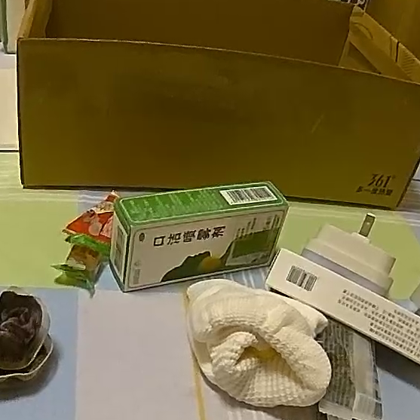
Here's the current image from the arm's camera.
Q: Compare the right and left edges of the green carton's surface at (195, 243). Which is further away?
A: the right edge
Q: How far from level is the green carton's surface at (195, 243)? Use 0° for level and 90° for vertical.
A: 88 degrees
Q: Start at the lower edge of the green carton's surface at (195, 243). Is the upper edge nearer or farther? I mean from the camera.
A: nearer
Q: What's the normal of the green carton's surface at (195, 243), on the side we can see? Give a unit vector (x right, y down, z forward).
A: x=0.44, y=0.57, z=-0.69
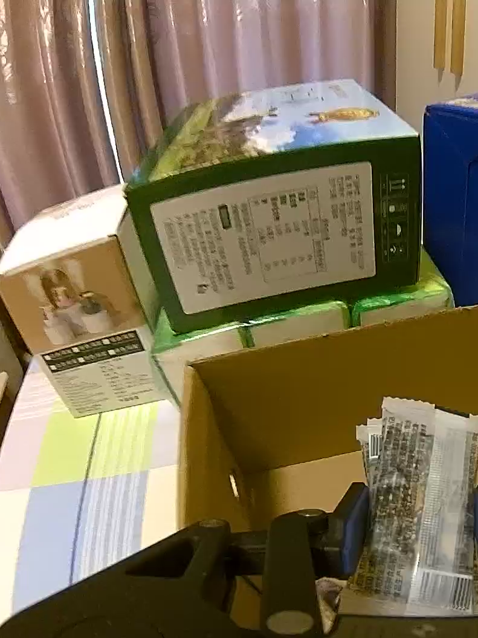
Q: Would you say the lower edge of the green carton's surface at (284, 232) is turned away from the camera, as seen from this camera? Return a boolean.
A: true
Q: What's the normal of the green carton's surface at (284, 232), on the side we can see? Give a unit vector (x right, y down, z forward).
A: x=0.00, y=0.59, z=-0.81
